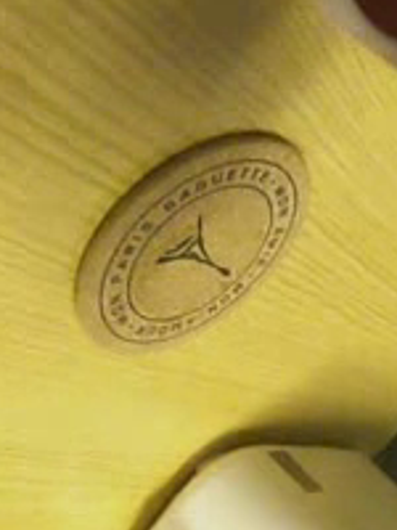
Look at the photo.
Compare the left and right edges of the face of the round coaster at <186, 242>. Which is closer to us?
left
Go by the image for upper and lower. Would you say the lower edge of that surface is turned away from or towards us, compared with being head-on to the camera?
away
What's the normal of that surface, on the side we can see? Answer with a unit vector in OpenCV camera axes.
x=0.60, y=0.55, z=-0.58
